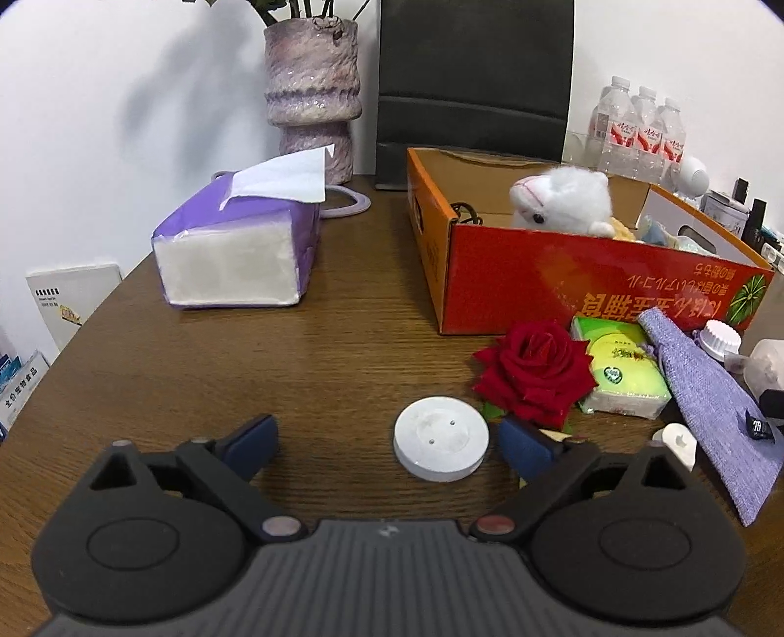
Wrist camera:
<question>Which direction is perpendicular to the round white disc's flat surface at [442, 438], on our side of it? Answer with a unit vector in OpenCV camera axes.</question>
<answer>x=0.02, y=-0.80, z=-0.60</answer>
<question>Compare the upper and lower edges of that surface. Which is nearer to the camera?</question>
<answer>the lower edge</answer>
